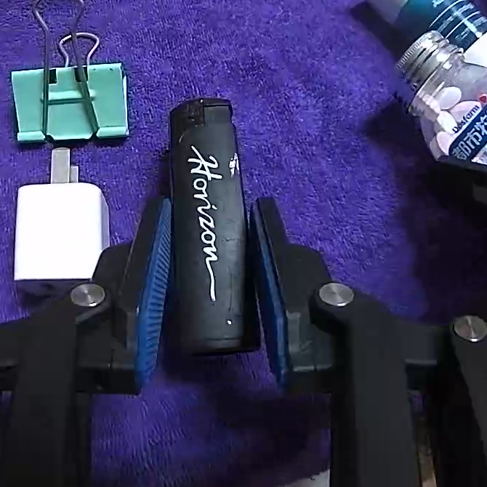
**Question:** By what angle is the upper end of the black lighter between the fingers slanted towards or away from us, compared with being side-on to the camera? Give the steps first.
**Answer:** Ends: upper (x=202, y=98); lower (x=215, y=356)
Axis, lower to upper (right, down, forward): [-0.08, -0.97, 0.24]
Result: Away by 18 degrees

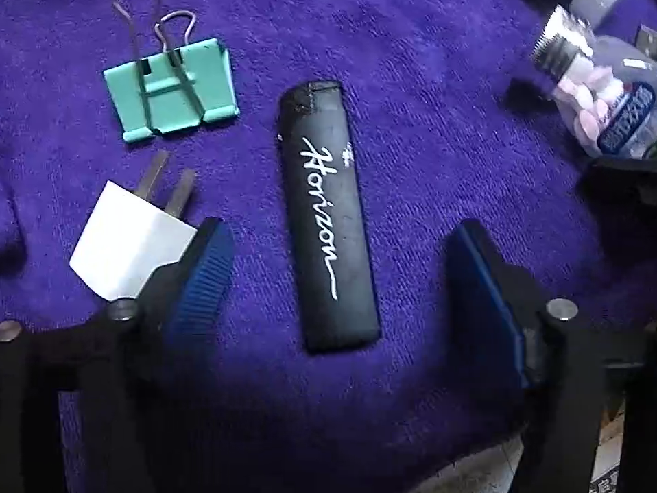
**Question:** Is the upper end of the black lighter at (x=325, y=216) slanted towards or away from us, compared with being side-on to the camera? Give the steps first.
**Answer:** Ends: upper (x=306, y=81); lower (x=347, y=350)
Axis, lower to upper (right, down, forward): [-0.15, -0.98, 0.10]
Result: Away

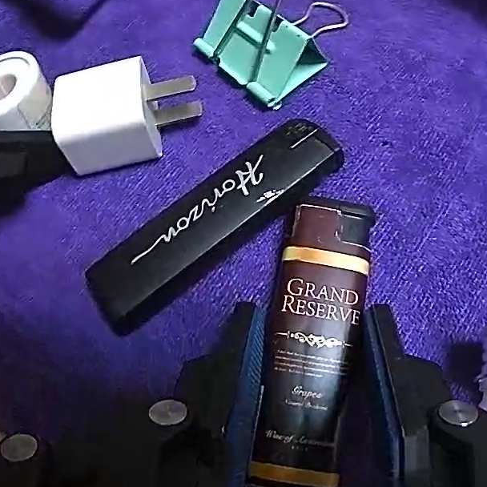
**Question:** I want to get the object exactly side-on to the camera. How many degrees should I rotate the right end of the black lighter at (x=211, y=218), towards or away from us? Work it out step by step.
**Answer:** Ends: right (x=328, y=130); left (x=97, y=308)
Axis, left to right (right, down, forward): [0.78, -0.62, 0.13]
Result: Turn it towards us by 7 degrees

